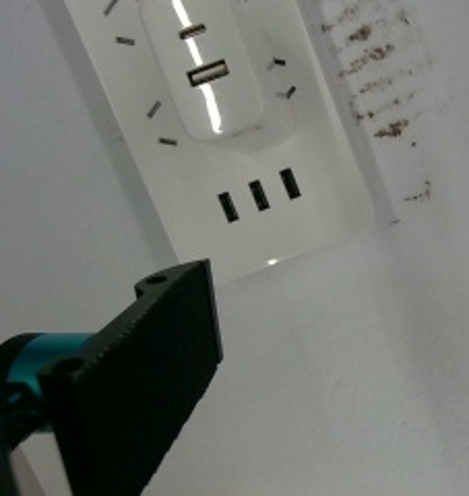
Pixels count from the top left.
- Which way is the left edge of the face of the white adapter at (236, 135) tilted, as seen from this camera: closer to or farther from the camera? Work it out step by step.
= Normal (right, down, forward): x=-0.30, y=0.15, z=-0.94
Result: farther from the camera
